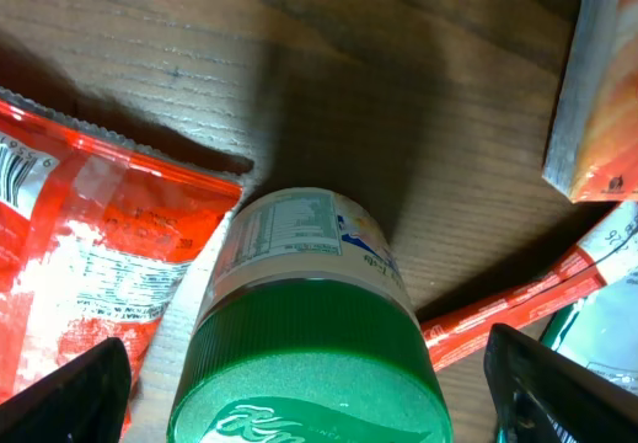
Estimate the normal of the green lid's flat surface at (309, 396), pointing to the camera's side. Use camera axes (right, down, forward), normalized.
x=0.04, y=0.38, z=-0.92
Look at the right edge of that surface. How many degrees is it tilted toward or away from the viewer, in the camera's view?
1° away from the viewer
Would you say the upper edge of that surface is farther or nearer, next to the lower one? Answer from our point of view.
nearer
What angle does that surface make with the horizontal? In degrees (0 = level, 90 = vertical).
5°
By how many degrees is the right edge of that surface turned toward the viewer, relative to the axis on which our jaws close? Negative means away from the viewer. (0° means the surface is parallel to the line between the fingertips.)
0
